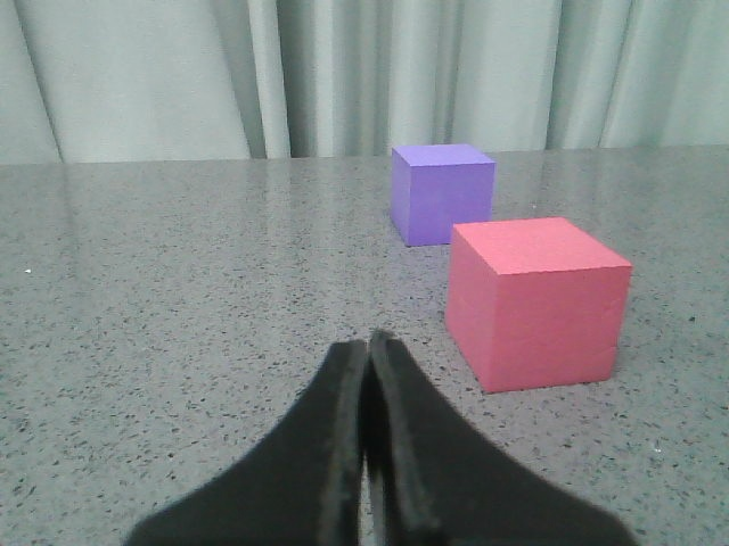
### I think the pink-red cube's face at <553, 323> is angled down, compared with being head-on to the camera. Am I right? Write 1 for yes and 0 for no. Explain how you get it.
Normal (right, down, forward): x=0.16, y=0.43, z=-0.89
Result: 1

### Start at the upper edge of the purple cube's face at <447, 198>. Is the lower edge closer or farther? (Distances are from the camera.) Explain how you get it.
Normal (right, down, forward): x=0.16, y=0.45, z=-0.88
Result: farther

